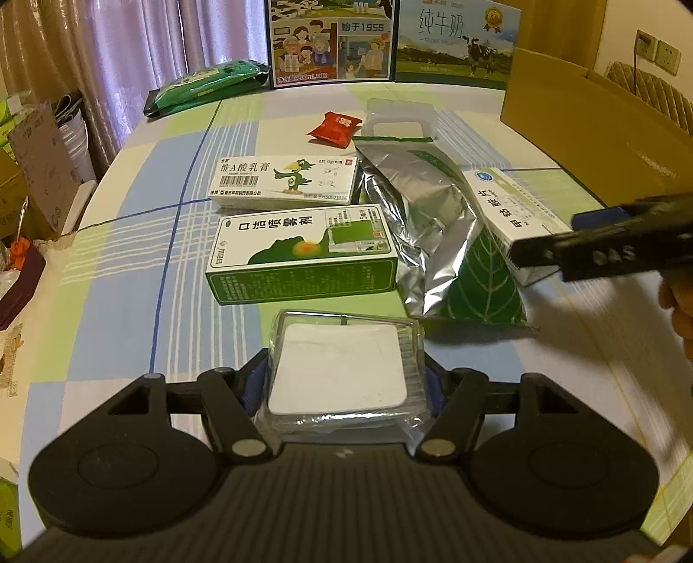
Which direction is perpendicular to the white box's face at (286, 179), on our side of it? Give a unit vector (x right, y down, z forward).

x=-0.20, y=-0.19, z=-0.96

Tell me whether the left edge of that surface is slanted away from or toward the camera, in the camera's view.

Away

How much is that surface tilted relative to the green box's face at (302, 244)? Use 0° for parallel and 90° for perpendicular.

32 degrees

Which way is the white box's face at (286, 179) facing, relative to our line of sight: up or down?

Up

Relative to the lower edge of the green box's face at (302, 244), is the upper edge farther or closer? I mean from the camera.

Farther

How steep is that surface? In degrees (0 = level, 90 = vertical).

2 degrees

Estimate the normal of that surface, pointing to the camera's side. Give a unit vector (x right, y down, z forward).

x=0.01, y=-0.66, z=-0.75

